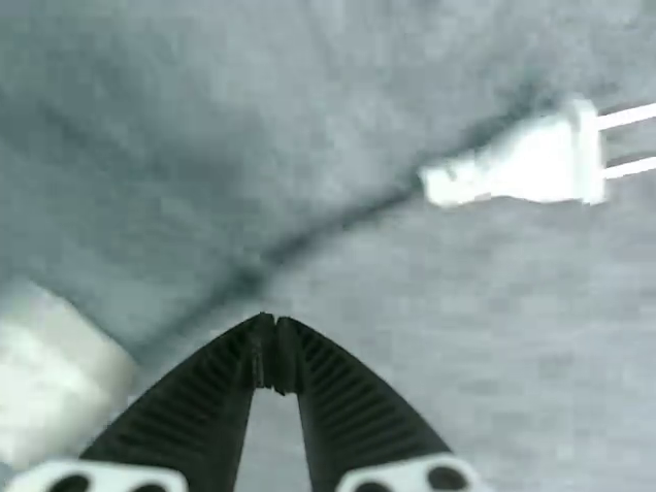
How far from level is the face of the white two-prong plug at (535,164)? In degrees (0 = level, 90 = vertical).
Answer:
0 degrees.
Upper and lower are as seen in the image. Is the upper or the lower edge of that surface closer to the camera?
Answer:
Upper.
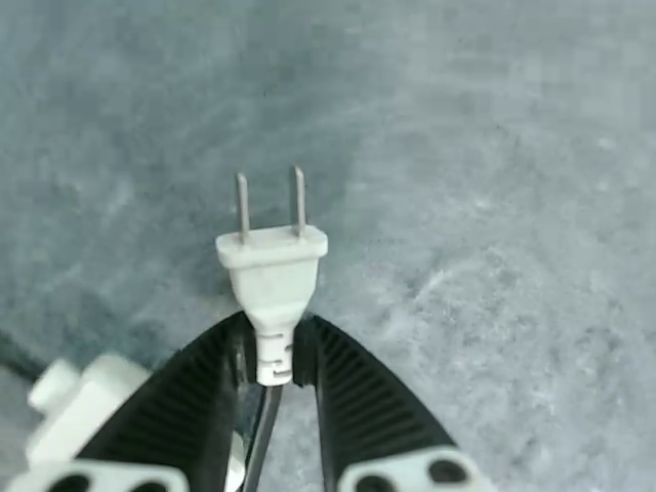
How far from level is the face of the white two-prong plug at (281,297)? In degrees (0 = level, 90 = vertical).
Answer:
17 degrees.
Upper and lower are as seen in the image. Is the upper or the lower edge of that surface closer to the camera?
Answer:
Upper.
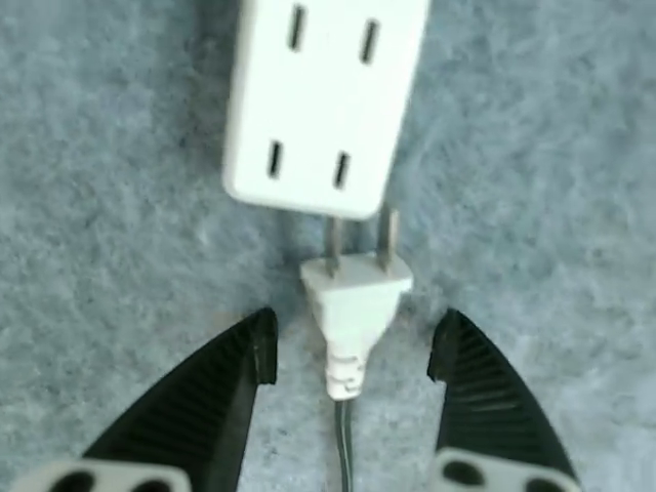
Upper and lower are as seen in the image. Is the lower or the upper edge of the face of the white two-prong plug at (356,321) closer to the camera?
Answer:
Upper.
